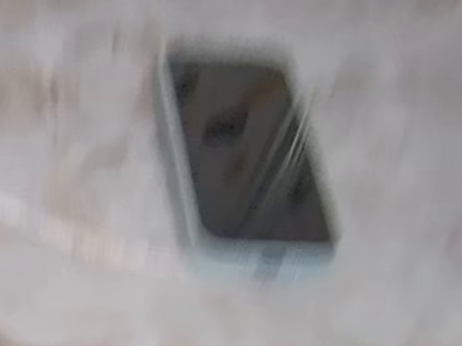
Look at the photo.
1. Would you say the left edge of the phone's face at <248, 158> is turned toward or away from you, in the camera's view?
toward
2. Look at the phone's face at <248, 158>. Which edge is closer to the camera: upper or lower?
lower
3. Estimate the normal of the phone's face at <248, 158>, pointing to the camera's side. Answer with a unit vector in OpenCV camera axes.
[0.30, -0.79, -0.54]
